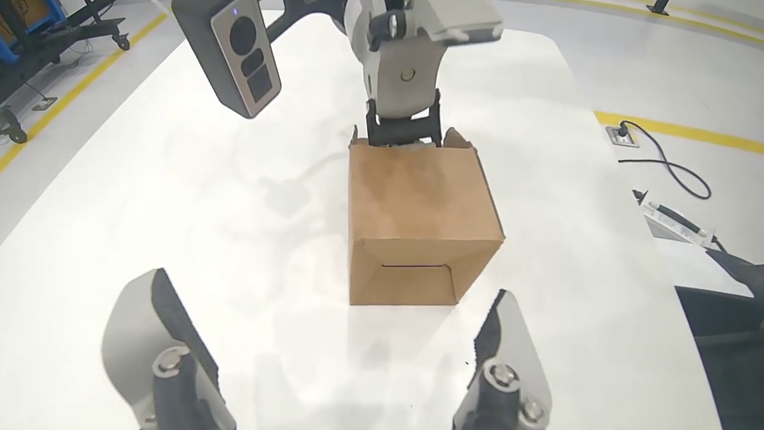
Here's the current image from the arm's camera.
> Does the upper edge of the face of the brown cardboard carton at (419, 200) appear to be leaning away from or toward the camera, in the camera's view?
Away
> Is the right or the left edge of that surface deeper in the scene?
Right
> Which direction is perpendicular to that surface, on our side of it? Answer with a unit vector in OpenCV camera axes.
x=0.10, y=-0.65, z=-0.75
